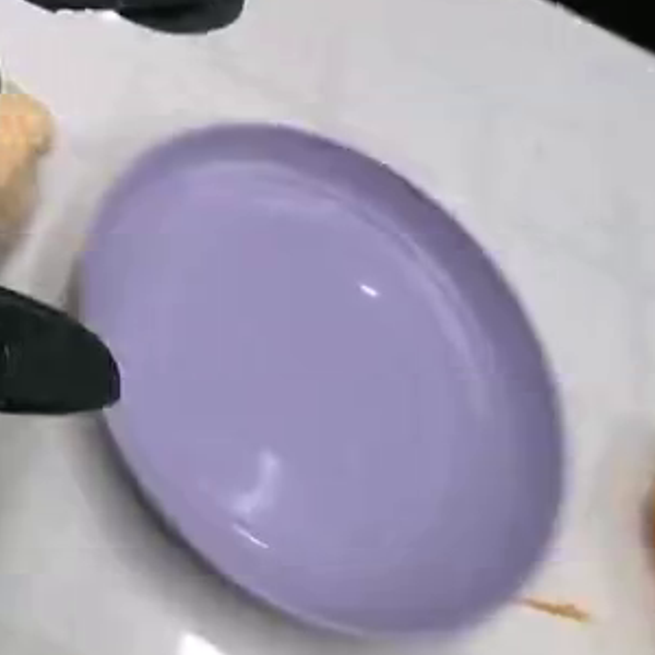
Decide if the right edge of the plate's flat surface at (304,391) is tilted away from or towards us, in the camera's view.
Away
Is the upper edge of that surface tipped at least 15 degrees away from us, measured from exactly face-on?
Yes
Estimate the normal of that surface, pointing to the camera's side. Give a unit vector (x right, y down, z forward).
x=0.52, y=-0.42, z=-0.74
